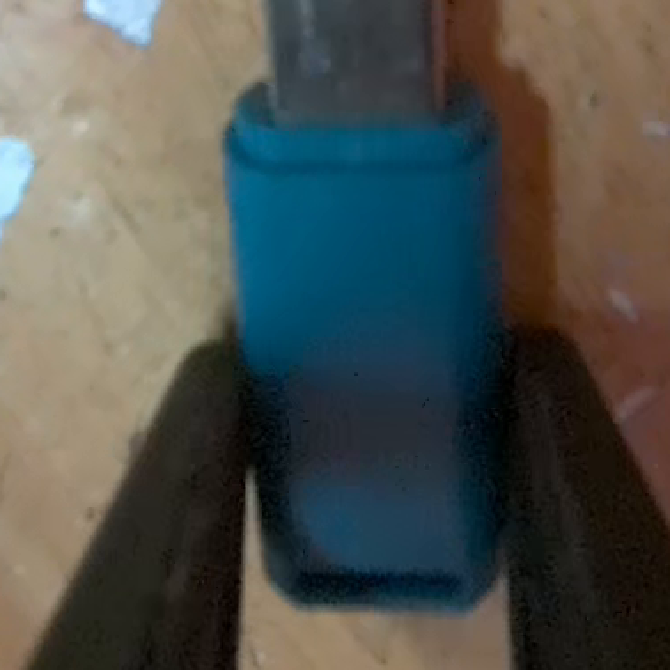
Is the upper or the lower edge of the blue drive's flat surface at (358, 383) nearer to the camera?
upper
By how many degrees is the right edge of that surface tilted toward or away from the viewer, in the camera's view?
6 degrees toward
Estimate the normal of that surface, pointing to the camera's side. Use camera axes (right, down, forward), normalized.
[-0.10, 0.64, -0.76]
